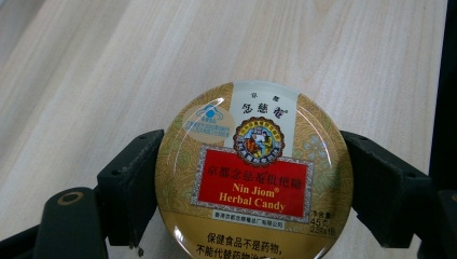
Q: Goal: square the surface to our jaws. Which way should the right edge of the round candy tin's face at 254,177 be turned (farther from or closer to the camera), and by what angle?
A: turn it 1 deg farther from the camera
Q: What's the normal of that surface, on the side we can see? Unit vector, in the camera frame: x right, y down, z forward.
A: [-0.02, -0.20, -0.98]
